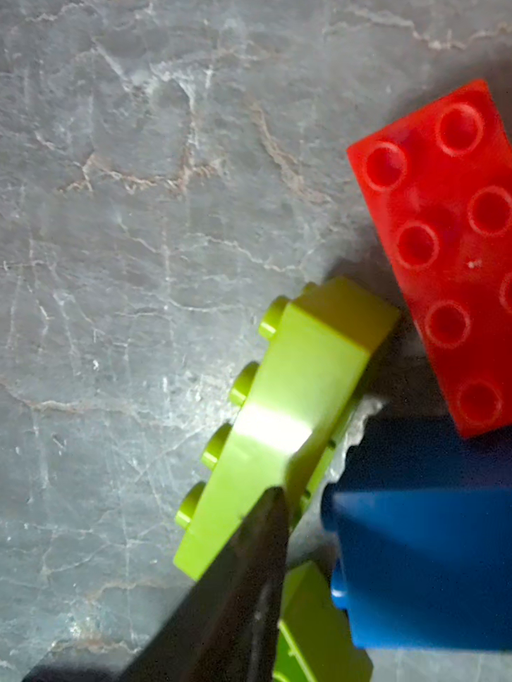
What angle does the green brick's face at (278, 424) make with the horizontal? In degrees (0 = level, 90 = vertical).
2 degrees.
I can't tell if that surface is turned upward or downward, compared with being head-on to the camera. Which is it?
Down.
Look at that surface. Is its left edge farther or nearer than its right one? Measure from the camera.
Farther.
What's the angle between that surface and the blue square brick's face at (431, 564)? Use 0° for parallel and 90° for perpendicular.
2 degrees.
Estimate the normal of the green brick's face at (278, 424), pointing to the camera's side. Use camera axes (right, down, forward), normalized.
x=-0.45, y=0.29, z=-0.84
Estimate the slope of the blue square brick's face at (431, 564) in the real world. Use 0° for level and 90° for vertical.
3 degrees.
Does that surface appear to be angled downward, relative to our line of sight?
Yes.
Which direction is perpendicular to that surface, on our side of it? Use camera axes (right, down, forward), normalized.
x=-0.43, y=0.26, z=-0.87
